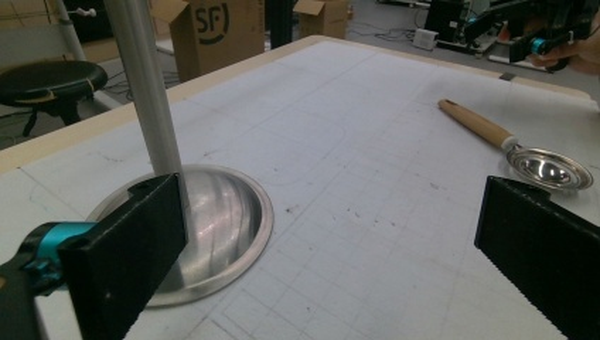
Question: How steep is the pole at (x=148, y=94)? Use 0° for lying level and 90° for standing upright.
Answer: 86°

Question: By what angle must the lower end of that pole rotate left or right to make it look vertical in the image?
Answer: turn it 14° left

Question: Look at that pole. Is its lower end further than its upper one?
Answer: yes

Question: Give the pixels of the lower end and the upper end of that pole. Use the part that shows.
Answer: (x=168, y=174) and (x=124, y=0)

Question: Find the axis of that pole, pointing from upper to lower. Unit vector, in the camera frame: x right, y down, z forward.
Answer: [-0.02, 0.84, 0.55]

